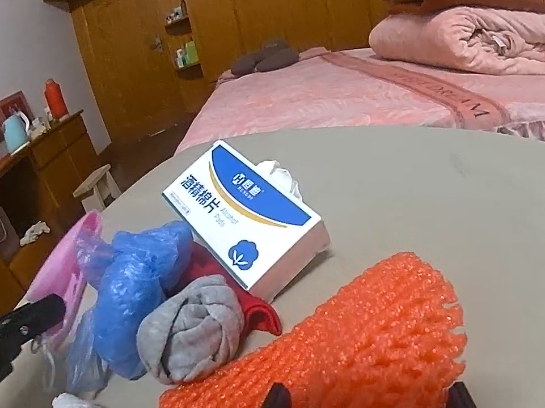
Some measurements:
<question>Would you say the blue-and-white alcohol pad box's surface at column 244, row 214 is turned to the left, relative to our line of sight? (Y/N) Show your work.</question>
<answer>Normal (right, down, forward): x=-0.28, y=-0.54, z=-0.79
Result: Y</answer>
